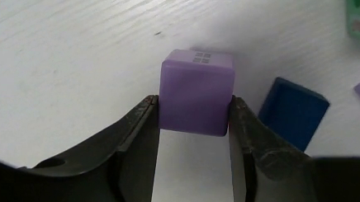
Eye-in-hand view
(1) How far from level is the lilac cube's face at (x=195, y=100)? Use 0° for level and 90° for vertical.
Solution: 1°
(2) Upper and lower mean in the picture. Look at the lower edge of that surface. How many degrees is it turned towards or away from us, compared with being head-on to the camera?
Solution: 20° away from us
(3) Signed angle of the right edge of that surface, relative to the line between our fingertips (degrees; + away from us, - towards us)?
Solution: -3
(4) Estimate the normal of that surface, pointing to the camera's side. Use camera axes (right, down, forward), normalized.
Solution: [-0.14, 0.34, -0.93]
